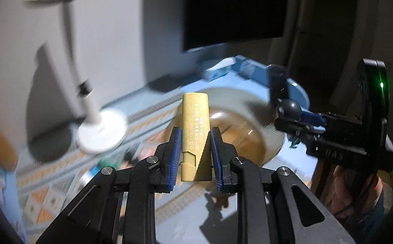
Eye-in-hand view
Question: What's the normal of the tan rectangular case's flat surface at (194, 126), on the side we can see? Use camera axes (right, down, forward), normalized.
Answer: x=0.06, y=-0.42, z=-0.91

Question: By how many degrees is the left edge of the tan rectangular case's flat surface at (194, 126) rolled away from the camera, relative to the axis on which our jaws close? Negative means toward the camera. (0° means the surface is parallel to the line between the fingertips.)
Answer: -2

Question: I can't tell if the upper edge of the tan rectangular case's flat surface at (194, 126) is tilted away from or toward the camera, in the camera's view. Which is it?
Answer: Away

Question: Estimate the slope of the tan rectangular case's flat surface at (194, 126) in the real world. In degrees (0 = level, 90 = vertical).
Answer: 19 deg

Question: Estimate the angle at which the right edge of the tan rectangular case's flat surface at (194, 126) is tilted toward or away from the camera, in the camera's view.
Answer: Away by 3 deg

